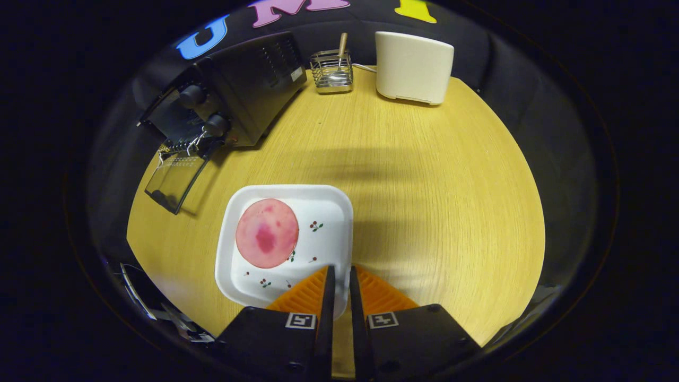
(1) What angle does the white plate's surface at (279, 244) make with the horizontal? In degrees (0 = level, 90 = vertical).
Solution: 2°
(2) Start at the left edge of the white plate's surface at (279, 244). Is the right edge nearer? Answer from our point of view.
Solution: yes
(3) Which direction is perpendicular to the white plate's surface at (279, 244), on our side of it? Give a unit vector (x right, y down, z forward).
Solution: (-0.11, -0.42, -0.90)
